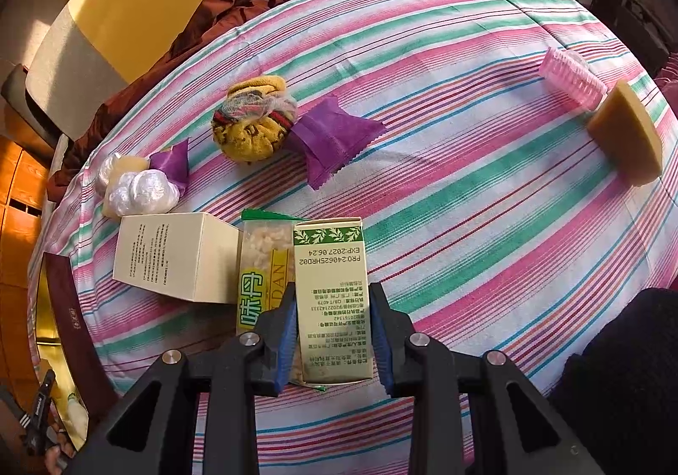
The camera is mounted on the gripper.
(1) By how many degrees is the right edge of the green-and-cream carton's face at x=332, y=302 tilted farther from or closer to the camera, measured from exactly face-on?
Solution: 3° closer
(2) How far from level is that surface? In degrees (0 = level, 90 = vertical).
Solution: 11°
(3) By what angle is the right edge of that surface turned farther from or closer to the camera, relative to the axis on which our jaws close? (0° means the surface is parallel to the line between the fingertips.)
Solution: 3° closer
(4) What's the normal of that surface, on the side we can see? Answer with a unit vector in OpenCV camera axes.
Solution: [-0.02, -0.18, -0.98]
